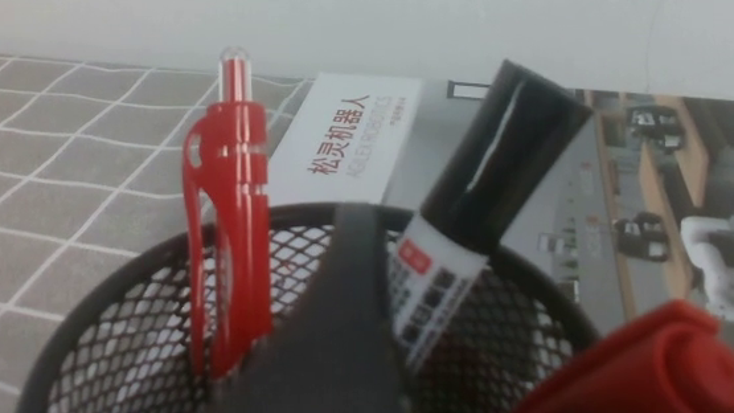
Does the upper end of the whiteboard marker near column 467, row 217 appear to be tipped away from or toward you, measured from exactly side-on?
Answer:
toward me
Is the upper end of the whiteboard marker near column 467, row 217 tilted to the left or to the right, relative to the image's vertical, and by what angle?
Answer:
to the right by 31°
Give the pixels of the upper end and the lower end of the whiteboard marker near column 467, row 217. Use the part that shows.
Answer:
column 549, row 81 and column 386, row 354
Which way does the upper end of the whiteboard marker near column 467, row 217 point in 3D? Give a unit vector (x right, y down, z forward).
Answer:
(0.48, -0.84, -0.26)
